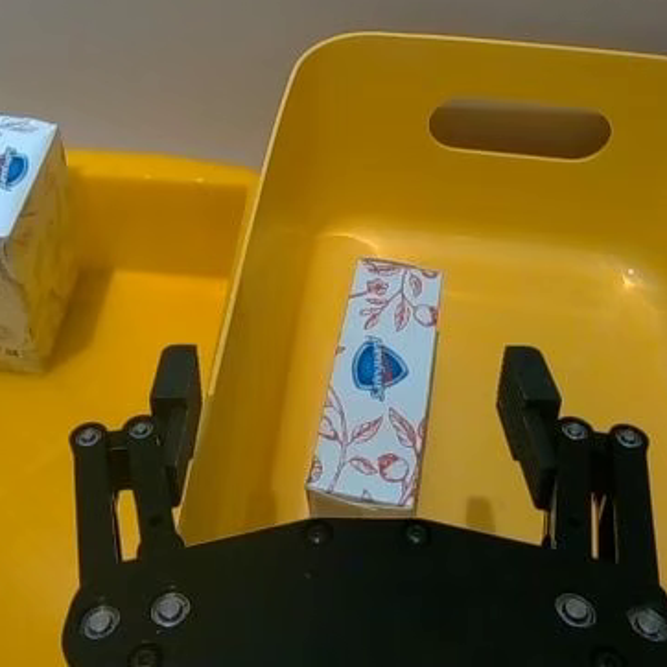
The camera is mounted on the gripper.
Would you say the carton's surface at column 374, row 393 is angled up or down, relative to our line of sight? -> up
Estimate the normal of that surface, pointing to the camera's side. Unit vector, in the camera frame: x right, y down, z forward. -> [-0.02, -0.53, -0.85]
